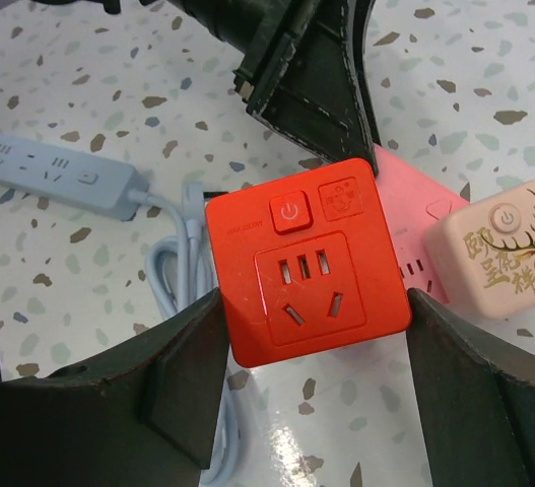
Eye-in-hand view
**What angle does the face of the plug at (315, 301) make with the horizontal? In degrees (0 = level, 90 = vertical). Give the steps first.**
Normal (right, down, forward): x=-0.21, y=-0.16, z=-0.96
Up: x=-0.29, y=-0.38, z=-0.88
Result: 14 degrees.

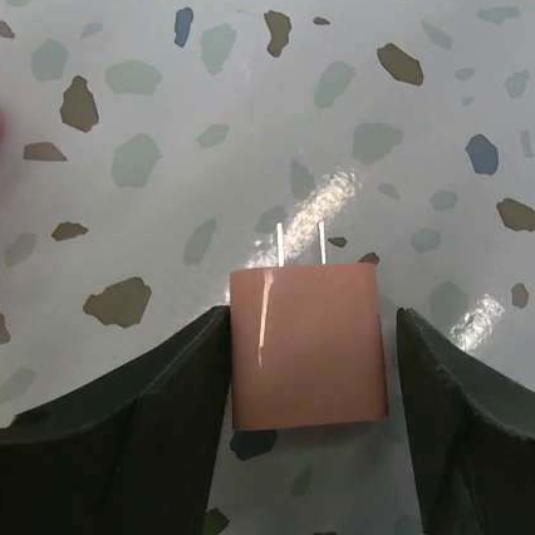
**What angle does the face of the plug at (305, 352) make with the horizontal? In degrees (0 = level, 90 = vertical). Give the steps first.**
Normal (right, down, forward): x=-0.06, y=-0.19, z=-0.98
Up: x=-0.02, y=-0.18, z=-0.98
Result: 2 degrees.

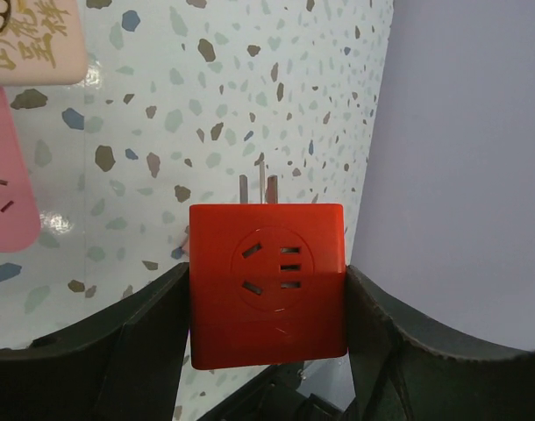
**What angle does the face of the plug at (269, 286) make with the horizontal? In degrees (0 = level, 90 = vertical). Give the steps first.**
Normal (right, down, forward): x=0.11, y=-0.09, z=-0.99
Up: x=0.78, y=0.22, z=-0.59
Result: 50 degrees.

